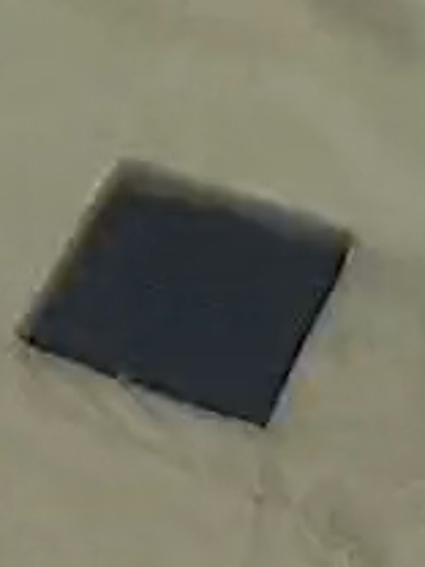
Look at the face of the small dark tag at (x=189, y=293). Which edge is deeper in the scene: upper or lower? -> upper
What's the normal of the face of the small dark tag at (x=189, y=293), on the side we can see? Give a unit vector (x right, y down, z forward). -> [0.07, -0.68, -0.73]
